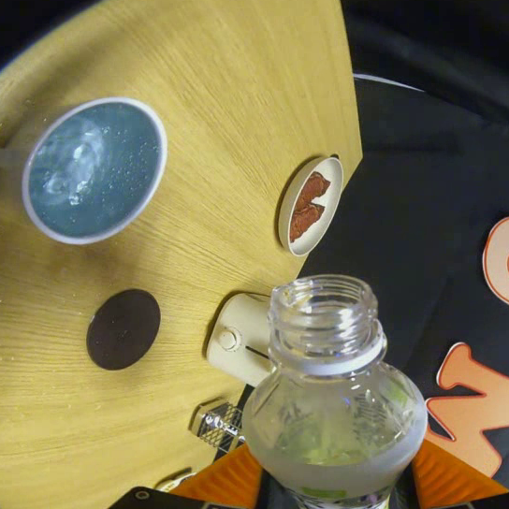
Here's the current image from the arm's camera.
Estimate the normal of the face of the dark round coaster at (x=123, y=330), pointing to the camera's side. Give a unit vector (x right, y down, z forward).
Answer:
(0.82, 0.31, -0.48)
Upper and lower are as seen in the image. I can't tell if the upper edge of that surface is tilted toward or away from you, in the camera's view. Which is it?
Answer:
toward
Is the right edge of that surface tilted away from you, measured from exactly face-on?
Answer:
yes
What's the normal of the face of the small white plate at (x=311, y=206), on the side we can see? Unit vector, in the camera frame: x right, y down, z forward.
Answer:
(0.81, 0.28, -0.51)
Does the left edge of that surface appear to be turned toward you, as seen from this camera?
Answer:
yes
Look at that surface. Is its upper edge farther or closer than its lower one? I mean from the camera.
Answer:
closer
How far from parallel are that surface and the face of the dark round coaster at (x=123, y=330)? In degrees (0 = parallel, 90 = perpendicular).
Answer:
3 degrees
